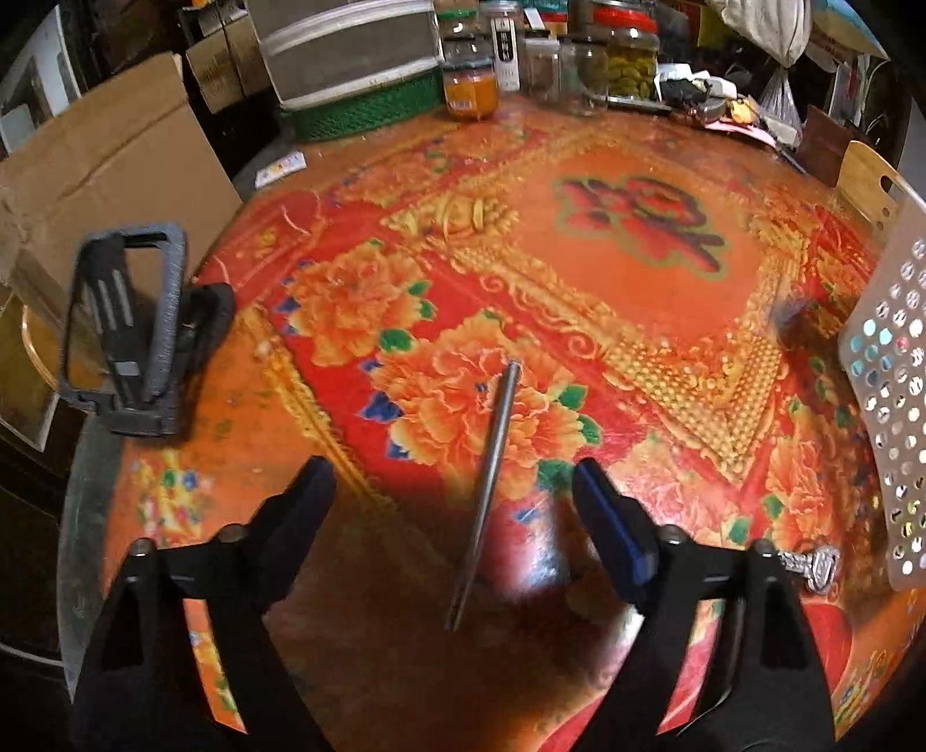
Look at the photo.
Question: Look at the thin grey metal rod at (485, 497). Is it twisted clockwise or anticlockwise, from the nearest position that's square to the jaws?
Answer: Clockwise.

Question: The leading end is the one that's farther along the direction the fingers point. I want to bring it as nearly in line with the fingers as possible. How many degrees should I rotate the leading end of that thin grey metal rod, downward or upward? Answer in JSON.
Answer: {"turn": "down", "degrees": 47}

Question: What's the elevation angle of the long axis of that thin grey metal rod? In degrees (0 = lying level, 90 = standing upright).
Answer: 2°.

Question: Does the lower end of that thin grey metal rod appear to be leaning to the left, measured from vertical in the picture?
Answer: Yes.

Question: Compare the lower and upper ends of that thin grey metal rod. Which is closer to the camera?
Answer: Lower.

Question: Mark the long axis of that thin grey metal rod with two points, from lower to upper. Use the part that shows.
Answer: (452, 630) and (511, 360)

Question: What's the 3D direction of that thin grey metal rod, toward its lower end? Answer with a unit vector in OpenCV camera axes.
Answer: [-0.21, 0.87, -0.44]

